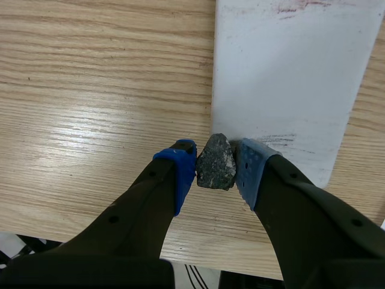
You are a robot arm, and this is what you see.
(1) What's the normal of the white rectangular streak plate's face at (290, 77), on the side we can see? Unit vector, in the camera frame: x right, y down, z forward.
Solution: [-0.14, 0.44, -0.89]
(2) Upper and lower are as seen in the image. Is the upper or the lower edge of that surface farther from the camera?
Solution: lower
